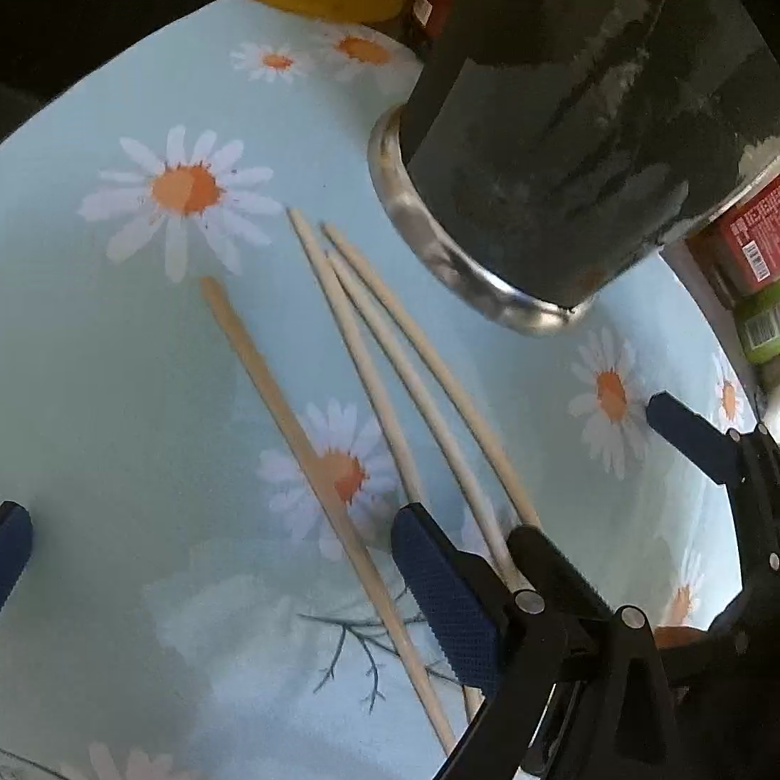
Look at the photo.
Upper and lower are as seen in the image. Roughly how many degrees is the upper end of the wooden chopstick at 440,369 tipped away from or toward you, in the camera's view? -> toward by 6 degrees
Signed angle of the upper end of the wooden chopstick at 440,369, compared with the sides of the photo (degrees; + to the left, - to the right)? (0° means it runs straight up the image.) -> 35
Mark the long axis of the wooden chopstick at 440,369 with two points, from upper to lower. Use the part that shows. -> 323,222 and 536,530
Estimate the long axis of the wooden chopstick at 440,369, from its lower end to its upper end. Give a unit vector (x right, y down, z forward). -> (-0.59, -0.81, -0.05)
